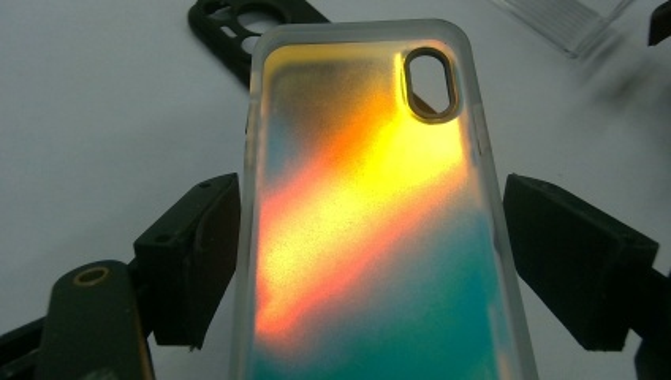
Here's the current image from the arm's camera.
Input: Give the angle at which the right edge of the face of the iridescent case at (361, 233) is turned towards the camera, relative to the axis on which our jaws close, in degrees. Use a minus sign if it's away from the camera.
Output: 2
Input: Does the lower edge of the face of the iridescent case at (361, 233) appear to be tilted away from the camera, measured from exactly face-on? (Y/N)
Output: N
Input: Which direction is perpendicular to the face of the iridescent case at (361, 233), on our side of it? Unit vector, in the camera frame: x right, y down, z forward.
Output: x=-0.04, y=-0.34, z=-0.94
